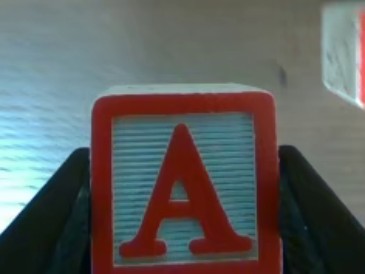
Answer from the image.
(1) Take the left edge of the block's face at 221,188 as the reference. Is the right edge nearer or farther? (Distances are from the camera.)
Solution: Farther
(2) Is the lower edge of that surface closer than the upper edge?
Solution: No
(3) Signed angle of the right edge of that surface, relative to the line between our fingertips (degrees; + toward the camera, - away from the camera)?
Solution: -7
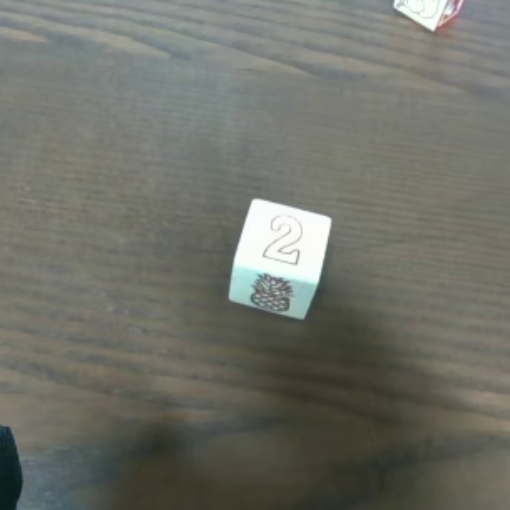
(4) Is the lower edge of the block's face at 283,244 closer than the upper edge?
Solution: Yes
